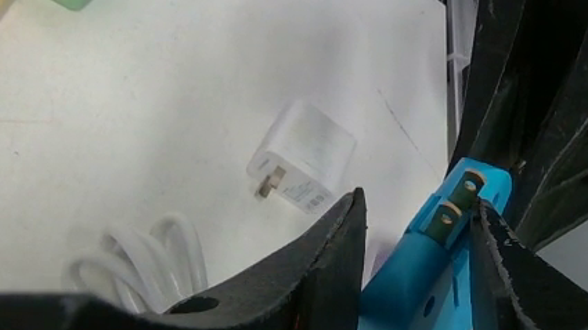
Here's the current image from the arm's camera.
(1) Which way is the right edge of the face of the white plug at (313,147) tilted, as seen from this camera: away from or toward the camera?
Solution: Away from the camera.
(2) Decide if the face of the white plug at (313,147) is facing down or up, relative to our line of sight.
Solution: Up.
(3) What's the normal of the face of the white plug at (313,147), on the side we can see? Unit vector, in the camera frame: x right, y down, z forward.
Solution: [0.51, -0.46, -0.73]
